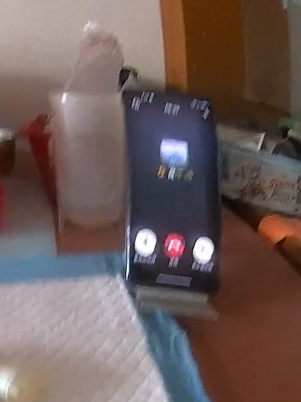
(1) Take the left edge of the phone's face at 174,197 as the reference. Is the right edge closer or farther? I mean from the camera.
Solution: Farther.
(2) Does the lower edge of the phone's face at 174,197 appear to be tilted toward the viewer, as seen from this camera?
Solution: Yes.
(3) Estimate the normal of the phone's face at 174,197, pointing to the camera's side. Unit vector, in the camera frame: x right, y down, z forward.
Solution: [0.12, -0.19, -0.97]
